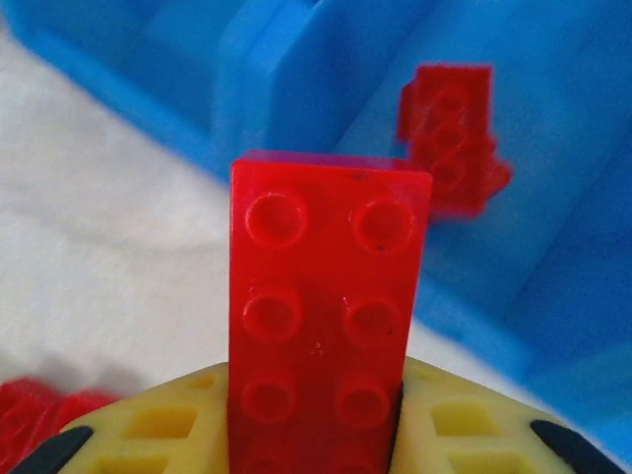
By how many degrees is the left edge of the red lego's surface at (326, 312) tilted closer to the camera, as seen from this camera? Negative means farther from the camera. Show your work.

Normal (right, down, forward): x=0.00, y=0.24, z=-0.97
Result: 2

